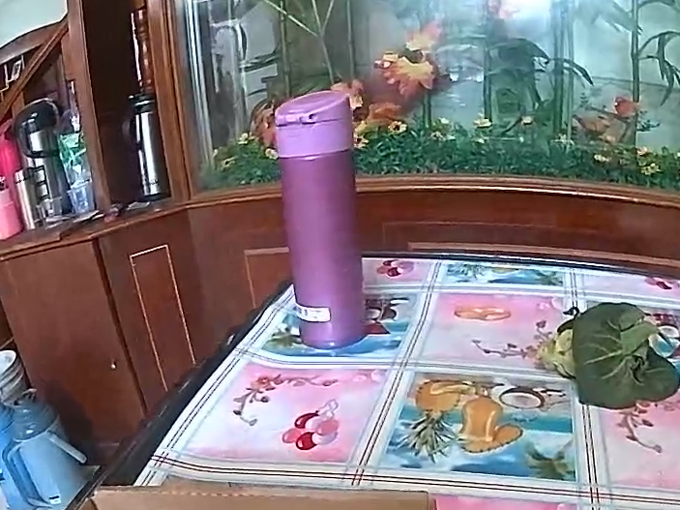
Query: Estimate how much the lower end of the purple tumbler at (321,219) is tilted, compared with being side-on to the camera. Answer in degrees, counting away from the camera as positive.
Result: 14
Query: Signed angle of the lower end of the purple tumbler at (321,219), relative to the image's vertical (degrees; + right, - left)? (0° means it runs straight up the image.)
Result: 6
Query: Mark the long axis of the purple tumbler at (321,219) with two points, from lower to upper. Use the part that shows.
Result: (335,347) and (310,92)
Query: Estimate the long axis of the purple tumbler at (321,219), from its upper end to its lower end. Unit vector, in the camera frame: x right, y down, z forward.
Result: [0.10, 0.95, 0.29]
